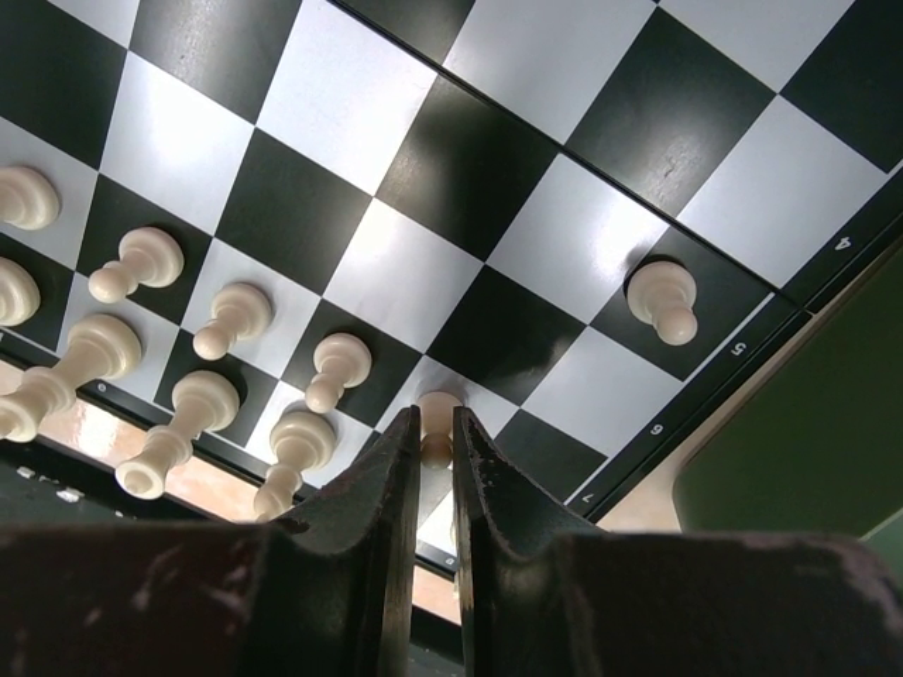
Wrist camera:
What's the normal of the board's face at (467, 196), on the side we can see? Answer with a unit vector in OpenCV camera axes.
[-0.11, 0.47, -0.88]

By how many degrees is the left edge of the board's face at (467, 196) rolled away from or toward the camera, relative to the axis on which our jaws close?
away by 7°

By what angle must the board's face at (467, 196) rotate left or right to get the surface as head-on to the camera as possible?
turn it right by 5°

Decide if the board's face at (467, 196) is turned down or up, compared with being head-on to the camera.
down

